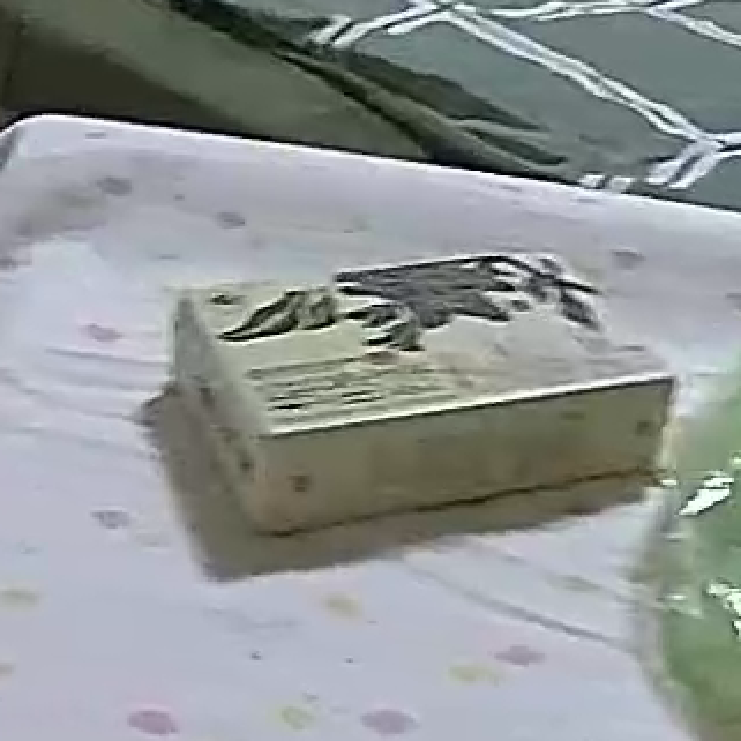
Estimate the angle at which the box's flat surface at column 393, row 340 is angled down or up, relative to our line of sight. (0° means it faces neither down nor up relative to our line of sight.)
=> 58° up
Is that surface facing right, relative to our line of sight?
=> Yes
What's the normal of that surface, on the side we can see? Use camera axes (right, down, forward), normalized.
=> (0.11, -0.83, -0.55)
